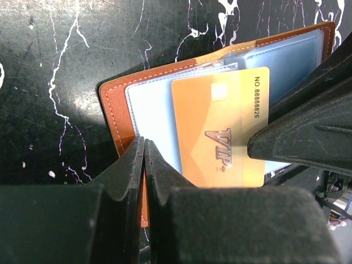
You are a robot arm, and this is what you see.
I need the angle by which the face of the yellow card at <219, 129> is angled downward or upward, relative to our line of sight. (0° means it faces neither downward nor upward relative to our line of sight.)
28° down
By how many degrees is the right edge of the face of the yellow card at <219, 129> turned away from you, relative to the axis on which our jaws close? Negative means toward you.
-7
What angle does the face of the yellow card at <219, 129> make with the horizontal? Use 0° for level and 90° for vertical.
41°
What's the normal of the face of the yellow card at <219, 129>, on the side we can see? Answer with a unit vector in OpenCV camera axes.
[-0.02, 0.48, -0.88]
